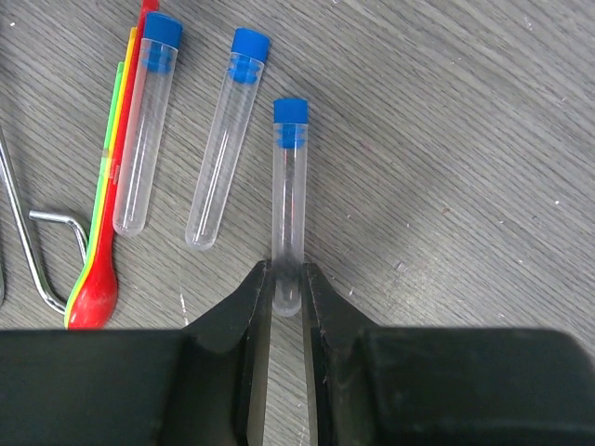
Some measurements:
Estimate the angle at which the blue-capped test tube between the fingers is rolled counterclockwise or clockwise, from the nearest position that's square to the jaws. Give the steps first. Ends: upper (291, 98); lower (285, 316)
Axis, lower to upper (right, down, forward): (0.03, -0.97, -0.24)
Fingers: (-0.01, -0.76, 0.65)
Result: clockwise by 2°
